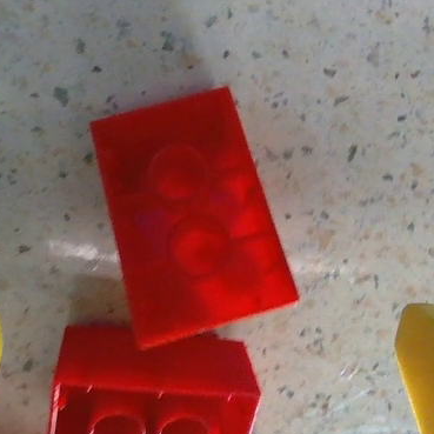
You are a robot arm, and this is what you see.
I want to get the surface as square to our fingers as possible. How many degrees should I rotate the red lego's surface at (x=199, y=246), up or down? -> Turn it down by 18°.
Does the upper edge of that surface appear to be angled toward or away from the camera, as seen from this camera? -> Toward.
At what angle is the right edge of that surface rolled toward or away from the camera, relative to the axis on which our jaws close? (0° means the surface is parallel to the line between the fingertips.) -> Away by 7°.
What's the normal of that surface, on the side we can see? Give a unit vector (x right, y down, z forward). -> [0.15, 0.28, -0.95]
